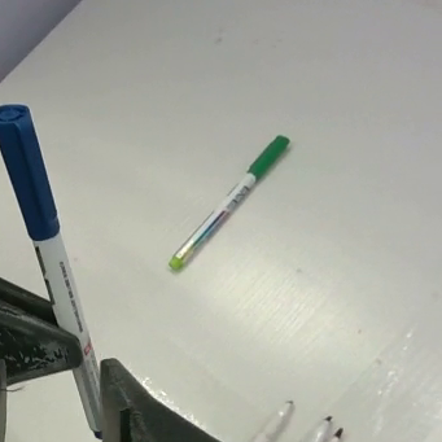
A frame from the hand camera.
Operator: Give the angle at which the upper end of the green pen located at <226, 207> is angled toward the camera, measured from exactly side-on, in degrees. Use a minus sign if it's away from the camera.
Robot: -25
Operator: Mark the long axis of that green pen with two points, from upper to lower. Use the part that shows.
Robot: <287, 138> and <171, 269>
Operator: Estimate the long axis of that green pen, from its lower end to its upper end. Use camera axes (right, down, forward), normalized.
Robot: x=0.60, y=-0.70, z=0.38
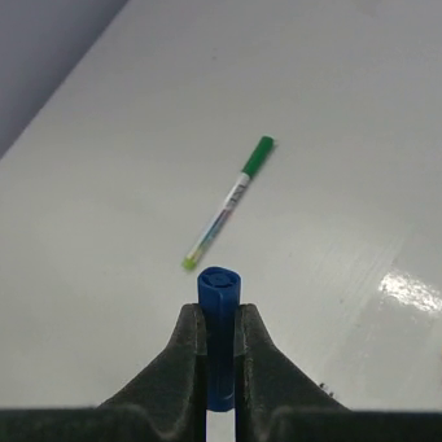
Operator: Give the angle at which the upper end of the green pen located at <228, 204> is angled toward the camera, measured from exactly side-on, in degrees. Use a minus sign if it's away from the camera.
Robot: -16
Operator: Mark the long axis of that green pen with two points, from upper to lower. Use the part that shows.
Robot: <271, 137> and <187, 270>
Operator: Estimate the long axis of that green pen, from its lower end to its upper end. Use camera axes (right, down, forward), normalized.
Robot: x=0.52, y=-0.82, z=0.24
